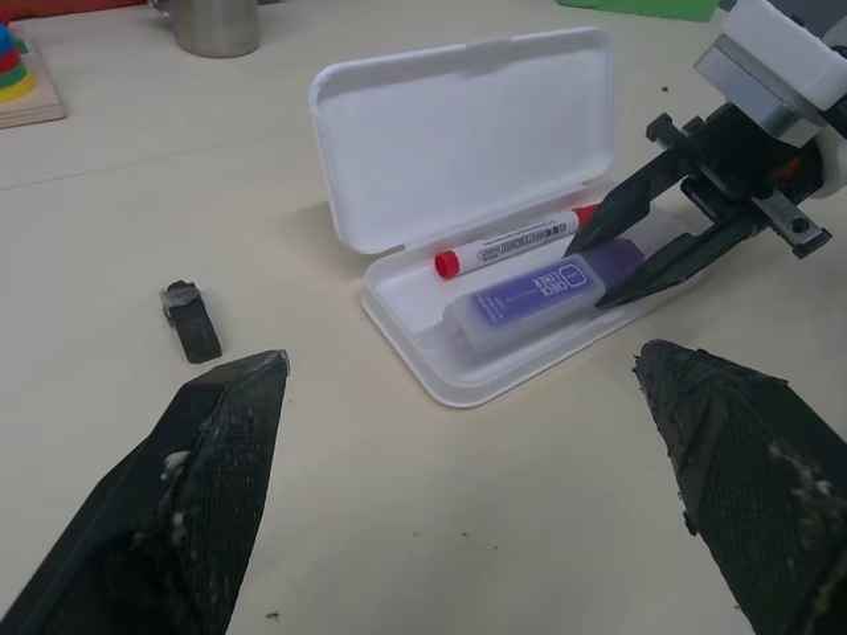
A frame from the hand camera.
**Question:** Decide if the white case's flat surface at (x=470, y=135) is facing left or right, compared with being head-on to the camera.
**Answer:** right

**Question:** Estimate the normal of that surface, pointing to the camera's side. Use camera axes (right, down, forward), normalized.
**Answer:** (0.55, 0.28, -0.79)

